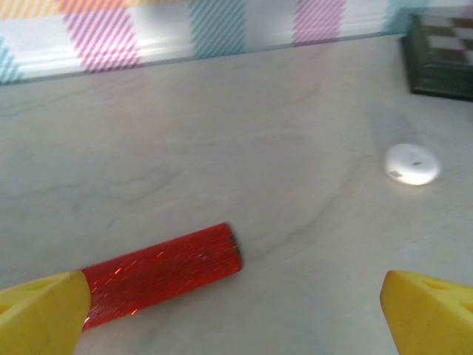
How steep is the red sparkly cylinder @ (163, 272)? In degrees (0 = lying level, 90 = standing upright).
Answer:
1 degree.
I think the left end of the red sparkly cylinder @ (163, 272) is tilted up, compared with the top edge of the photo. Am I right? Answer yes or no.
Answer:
No.
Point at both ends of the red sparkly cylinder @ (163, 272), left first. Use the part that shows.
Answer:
(77, 303) and (237, 246)
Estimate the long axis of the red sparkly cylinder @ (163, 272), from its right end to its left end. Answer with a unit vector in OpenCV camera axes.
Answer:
(-0.92, 0.27, -0.27)
